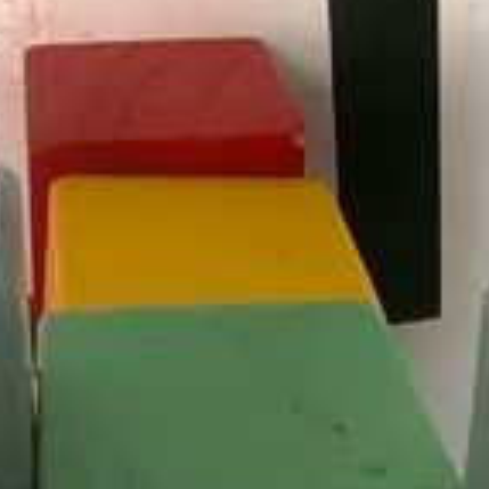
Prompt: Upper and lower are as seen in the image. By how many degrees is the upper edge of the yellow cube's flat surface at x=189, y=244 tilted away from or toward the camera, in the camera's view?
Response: 65 deg away

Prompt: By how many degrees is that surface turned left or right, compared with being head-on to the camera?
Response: 2 deg right

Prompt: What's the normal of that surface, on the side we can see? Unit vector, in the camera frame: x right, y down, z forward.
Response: (0.03, -0.91, -0.42)

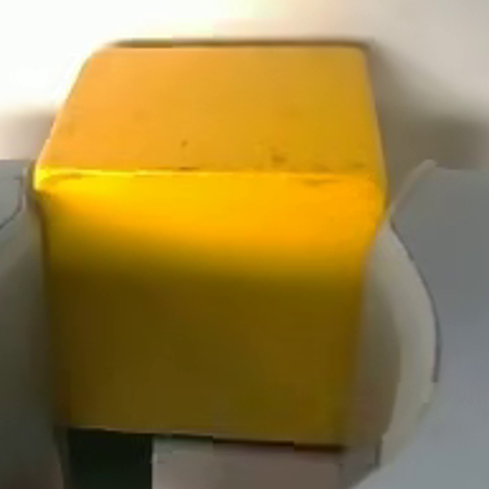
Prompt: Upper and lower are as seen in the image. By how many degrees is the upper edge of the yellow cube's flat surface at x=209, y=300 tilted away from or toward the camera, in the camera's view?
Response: 33 deg toward

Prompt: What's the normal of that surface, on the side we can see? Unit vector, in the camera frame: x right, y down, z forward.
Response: (-0.05, 0.49, -0.87)

